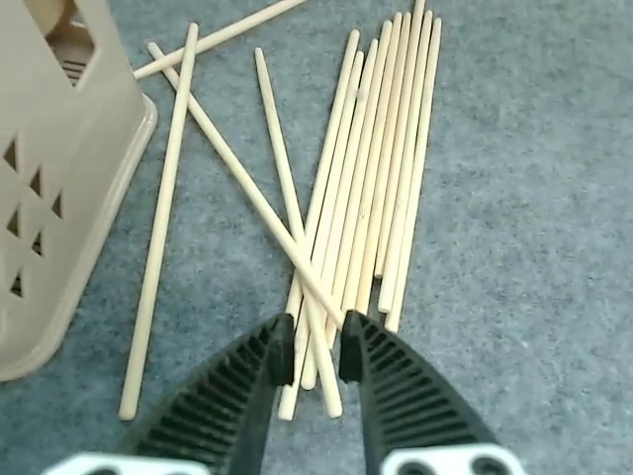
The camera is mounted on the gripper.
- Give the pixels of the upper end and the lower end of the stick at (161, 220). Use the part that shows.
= (195, 23) and (126, 420)
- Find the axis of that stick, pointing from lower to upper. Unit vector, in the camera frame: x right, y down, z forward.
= x=0.01, y=-0.91, z=0.42
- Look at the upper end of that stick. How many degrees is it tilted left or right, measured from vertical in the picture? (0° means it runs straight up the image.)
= 10 deg right.
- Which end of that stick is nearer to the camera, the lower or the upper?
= Lower.
